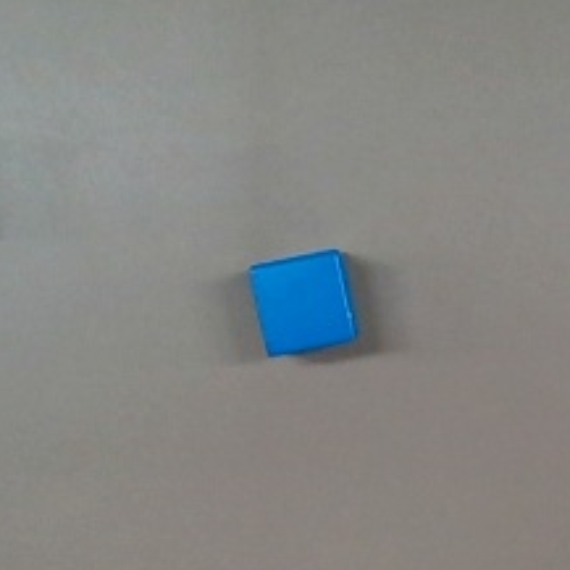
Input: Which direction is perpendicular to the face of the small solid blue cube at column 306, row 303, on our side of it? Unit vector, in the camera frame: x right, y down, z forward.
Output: (-0.21, 0.06, -0.98)
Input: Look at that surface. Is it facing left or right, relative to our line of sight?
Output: left
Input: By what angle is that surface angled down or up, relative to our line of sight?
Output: down by 4°
